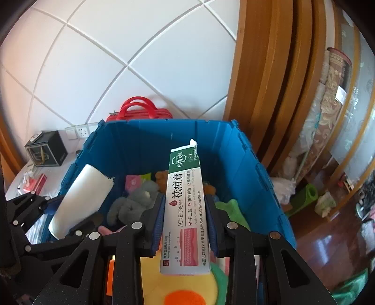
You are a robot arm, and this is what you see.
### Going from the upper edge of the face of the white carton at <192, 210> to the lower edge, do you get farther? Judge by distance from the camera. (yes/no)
no

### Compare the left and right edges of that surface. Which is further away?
left

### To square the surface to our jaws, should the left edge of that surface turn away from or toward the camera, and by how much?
turn it 13° toward the camera

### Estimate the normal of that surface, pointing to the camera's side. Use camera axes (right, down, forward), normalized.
x=-0.21, y=-0.83, z=-0.52

